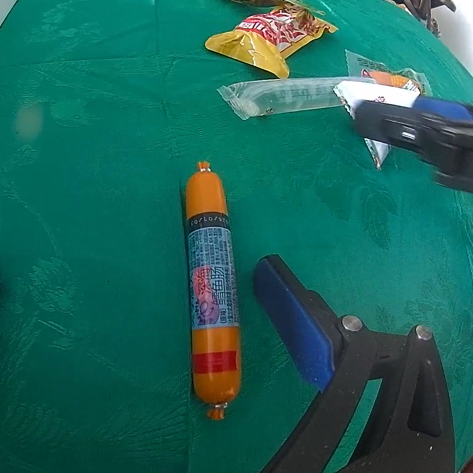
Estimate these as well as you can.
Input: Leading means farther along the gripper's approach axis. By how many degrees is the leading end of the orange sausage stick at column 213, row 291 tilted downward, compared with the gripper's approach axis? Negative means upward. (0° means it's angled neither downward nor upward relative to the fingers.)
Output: -40
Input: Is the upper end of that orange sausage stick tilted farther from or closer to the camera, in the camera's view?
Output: Farther from the camera
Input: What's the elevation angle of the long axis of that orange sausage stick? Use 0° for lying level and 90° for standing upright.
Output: 1 degree
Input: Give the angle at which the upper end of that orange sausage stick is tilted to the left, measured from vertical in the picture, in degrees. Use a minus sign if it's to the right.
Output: 5
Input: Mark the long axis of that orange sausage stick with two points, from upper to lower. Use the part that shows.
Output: column 198, row 162 and column 218, row 419
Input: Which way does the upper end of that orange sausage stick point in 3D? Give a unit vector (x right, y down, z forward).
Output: [-0.16, -0.92, 0.35]
